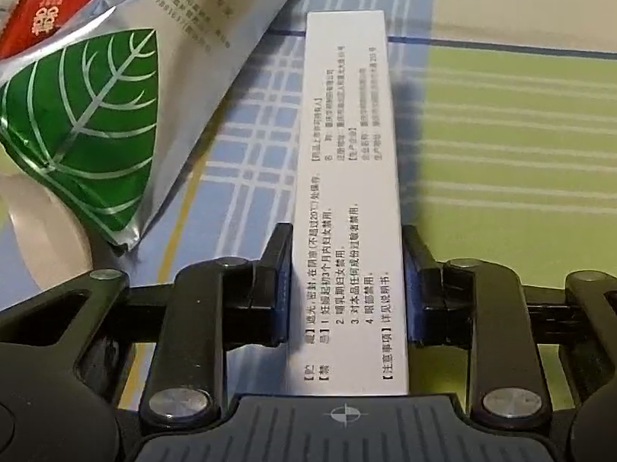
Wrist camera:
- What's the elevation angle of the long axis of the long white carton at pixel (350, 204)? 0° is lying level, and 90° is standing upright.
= 3°
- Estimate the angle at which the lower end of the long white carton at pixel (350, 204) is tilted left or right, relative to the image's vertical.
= 0°
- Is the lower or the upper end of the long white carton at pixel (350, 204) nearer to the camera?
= lower
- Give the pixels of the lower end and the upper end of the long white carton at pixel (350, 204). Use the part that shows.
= (349, 395) and (350, 11)
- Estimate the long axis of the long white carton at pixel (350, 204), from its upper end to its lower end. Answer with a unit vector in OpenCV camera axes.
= x=-0.04, y=0.87, z=-0.49
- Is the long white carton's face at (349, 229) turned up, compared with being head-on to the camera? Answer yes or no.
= yes
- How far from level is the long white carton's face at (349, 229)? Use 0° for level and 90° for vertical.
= 3°
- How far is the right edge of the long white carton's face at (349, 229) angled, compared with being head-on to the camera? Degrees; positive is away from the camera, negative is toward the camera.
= -4
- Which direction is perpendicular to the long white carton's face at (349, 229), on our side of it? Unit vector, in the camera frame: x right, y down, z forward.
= x=-0.12, y=-0.49, z=-0.86
